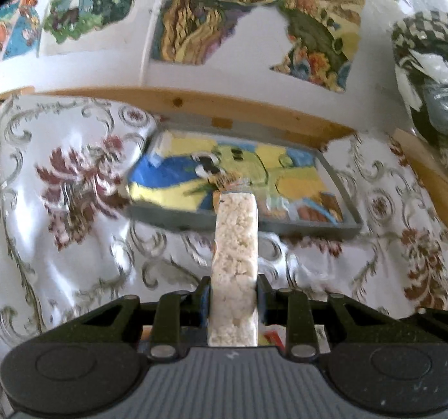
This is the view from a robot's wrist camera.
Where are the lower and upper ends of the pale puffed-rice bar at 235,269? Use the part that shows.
231,346 and 239,192
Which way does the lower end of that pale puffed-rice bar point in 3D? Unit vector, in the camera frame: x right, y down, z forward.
x=-0.08, y=0.78, z=-0.63
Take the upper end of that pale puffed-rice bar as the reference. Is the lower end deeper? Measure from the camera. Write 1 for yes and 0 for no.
0
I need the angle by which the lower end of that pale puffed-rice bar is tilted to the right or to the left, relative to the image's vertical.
3 degrees left
